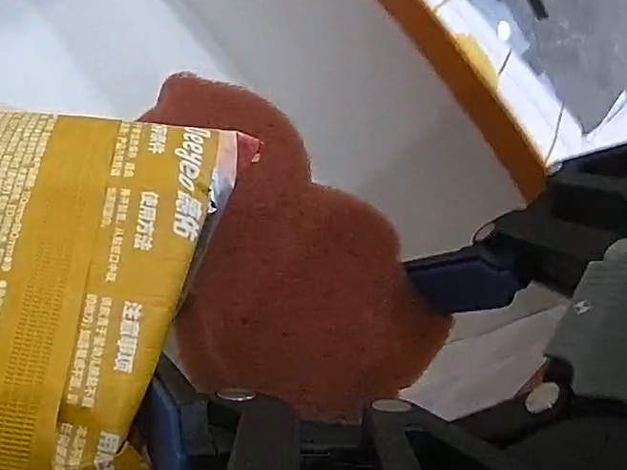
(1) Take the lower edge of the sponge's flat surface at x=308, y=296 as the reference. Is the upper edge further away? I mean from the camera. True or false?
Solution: True
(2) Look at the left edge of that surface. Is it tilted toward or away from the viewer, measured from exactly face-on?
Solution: Toward the viewer
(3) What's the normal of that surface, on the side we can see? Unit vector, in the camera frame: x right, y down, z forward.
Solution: (0.39, -0.31, -0.87)
